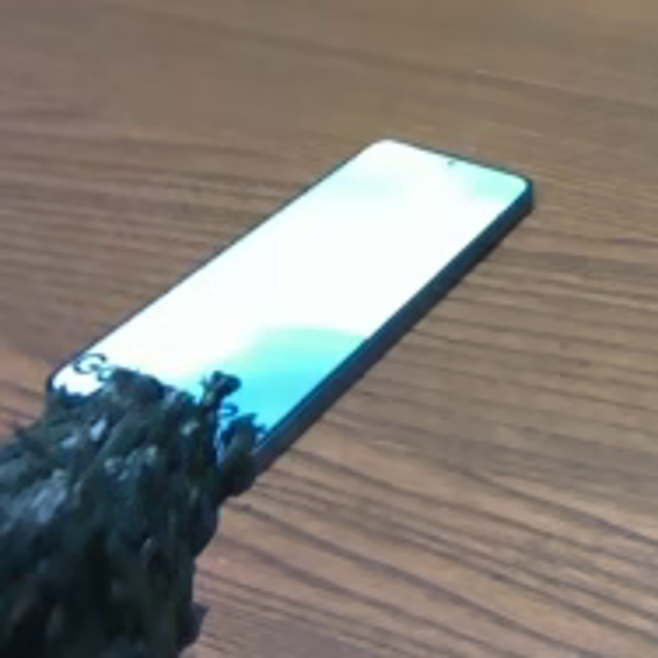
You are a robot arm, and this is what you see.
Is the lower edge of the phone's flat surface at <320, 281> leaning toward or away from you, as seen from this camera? Toward.
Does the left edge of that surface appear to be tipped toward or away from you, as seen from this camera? Away.
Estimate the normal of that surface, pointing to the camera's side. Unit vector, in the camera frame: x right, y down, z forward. x=-0.13, y=-0.77, z=-0.62
